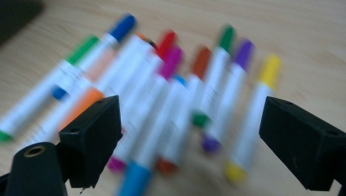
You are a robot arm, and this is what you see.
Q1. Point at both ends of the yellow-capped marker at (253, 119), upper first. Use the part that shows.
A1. (275, 54) and (230, 182)

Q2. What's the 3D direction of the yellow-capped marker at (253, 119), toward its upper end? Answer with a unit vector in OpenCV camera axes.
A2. (0.49, -0.73, 0.48)

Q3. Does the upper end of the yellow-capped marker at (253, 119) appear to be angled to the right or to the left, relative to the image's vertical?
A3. right

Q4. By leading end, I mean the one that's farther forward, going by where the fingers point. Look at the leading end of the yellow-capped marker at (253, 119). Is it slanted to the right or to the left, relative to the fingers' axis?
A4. right

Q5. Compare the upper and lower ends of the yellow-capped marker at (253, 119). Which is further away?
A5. upper

